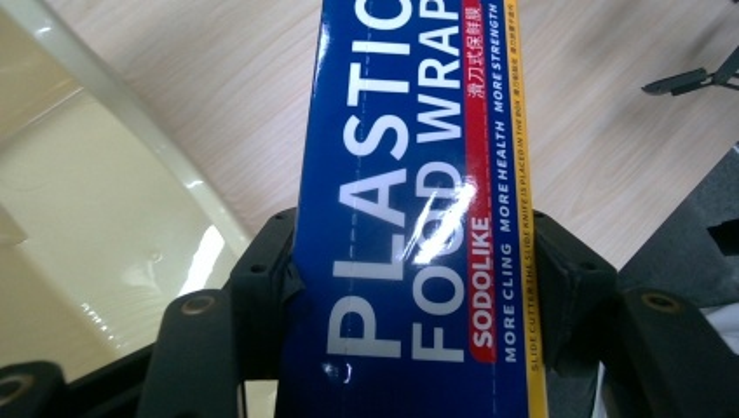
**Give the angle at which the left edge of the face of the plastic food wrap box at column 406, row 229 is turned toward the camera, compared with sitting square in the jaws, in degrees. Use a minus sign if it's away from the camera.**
0

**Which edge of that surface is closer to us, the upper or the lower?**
Lower.

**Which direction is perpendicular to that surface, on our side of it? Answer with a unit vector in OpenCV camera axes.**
x=0.00, y=-0.30, z=-0.96

